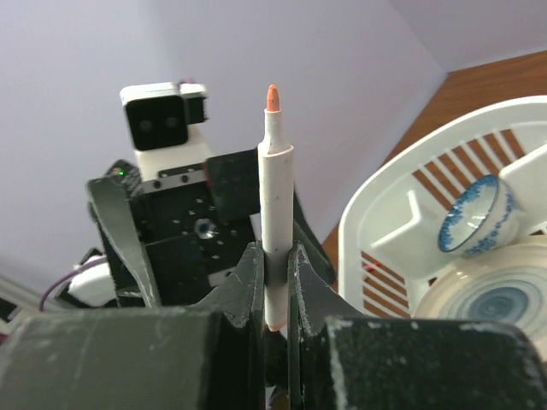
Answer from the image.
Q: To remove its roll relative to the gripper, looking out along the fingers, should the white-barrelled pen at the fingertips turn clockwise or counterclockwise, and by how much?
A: turn it 1° clockwise
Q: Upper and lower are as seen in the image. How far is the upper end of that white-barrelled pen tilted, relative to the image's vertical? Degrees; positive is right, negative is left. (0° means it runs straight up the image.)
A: -1
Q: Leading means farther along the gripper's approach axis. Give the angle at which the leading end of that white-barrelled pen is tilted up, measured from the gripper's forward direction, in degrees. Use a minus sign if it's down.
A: 69
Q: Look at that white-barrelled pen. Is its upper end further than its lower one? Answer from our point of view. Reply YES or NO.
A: NO
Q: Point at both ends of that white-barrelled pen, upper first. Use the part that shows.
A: (274,85) and (278,330)
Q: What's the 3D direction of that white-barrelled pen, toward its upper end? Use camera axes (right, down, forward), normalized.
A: x=-0.02, y=-0.88, z=-0.47
